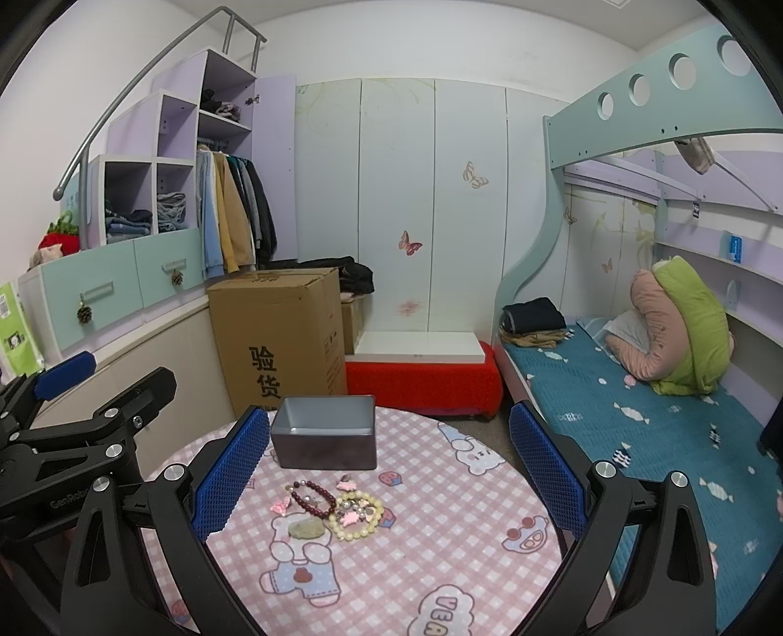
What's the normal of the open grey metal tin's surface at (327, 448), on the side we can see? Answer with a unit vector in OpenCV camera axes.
x=0.06, y=0.31, z=-0.95

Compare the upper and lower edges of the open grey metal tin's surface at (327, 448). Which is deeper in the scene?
Lower

